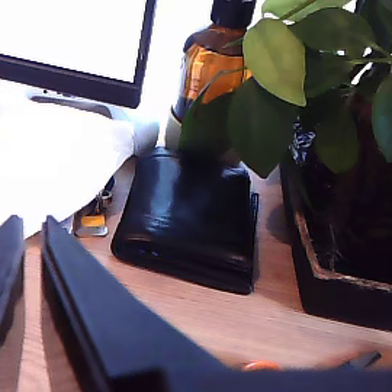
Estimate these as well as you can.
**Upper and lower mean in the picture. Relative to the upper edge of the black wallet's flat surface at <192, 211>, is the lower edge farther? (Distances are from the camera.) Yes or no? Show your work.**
Normal (right, down, forward): [0.20, -0.71, -0.67]
Result: No

